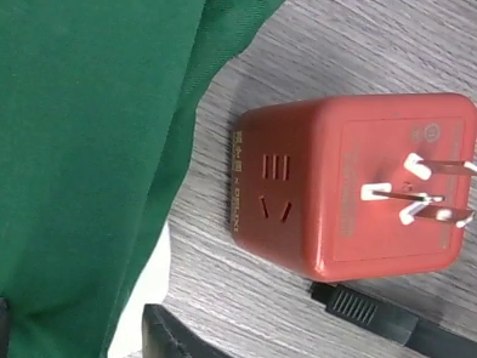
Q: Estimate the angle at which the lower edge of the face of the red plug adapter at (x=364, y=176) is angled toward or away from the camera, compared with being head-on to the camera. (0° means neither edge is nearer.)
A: 6° away
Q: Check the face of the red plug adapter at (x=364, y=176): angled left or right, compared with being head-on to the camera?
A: right
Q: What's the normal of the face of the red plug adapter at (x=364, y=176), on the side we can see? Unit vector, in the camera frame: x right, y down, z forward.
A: (0.41, 0.08, -0.91)
